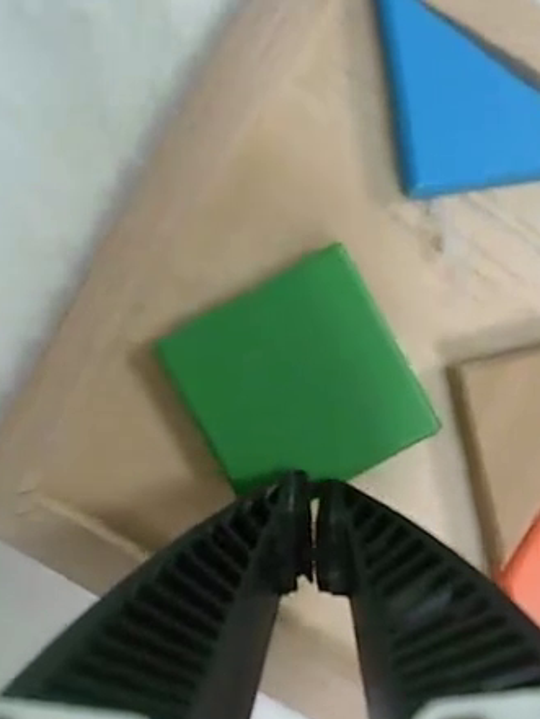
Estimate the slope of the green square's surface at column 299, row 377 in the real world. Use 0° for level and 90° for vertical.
2°

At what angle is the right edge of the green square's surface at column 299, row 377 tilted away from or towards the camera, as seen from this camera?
towards by 1°

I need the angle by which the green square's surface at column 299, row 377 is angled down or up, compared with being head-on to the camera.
down by 4°

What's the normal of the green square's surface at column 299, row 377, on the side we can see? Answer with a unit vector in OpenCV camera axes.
x=-0.06, y=0.05, z=-1.00

